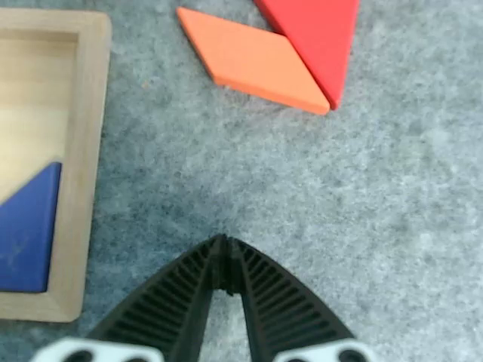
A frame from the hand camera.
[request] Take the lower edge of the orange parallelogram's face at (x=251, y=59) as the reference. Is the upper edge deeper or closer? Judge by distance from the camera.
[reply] deeper
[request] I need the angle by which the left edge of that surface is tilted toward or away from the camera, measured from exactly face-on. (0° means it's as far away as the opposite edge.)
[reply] toward by 2 degrees
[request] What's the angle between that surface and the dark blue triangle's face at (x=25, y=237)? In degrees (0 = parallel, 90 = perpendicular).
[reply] 0 degrees
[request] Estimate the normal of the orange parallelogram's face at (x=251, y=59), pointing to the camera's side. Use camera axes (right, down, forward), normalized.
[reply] x=0.00, y=-0.16, z=-0.99
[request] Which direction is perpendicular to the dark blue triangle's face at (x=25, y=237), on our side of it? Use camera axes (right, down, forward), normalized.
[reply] x=0.00, y=-0.16, z=-0.99
